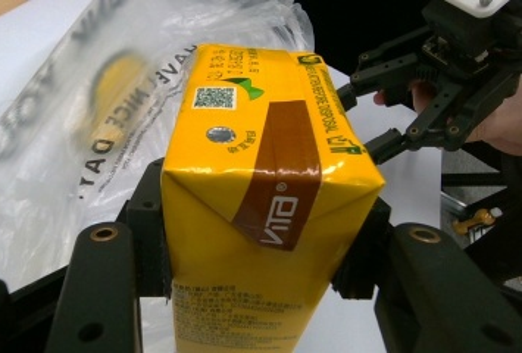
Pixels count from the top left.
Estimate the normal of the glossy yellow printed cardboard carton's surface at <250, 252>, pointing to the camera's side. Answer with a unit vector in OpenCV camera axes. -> x=0.08, y=0.61, z=-0.79
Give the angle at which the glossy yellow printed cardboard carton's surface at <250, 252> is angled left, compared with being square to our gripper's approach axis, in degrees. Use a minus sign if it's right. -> 3
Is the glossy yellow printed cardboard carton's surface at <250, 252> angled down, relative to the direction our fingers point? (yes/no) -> Yes
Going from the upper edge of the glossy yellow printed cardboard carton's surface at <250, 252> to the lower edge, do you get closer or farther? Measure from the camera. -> Farther
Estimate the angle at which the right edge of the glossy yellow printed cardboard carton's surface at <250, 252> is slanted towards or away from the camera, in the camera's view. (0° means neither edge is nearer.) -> 4° away
